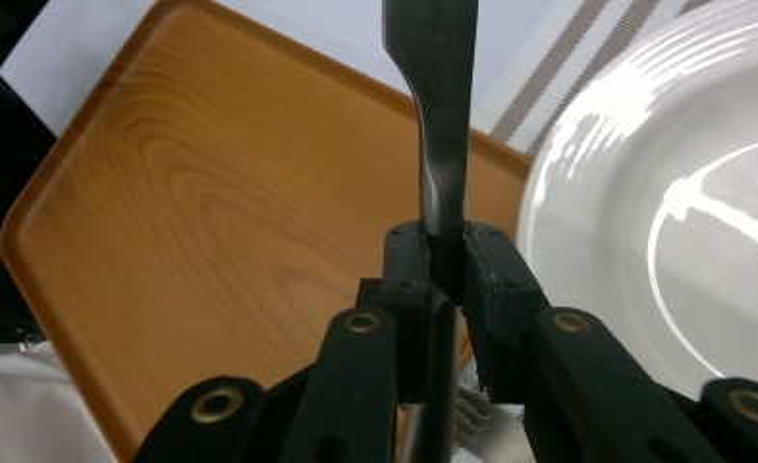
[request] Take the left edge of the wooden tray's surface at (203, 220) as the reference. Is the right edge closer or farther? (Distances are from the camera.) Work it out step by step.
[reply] Normal (right, down, forward): x=-0.43, y=-0.25, z=-0.87
Result: Closer.
